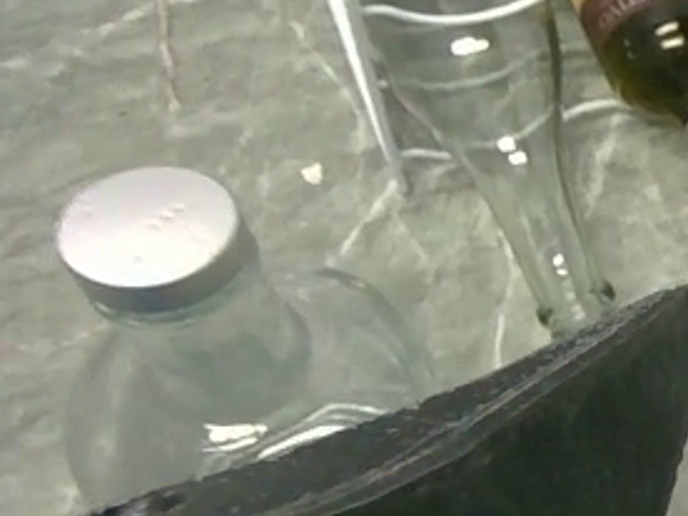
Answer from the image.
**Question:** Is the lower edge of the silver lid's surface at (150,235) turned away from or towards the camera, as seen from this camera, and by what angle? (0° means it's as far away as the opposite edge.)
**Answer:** 29° towards the camera.

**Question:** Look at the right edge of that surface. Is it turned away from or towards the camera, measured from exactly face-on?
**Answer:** Towards the camera.

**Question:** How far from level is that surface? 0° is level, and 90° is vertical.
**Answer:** 2°.

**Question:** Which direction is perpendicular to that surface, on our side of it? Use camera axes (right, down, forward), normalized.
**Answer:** x=-0.13, y=-0.46, z=-0.88

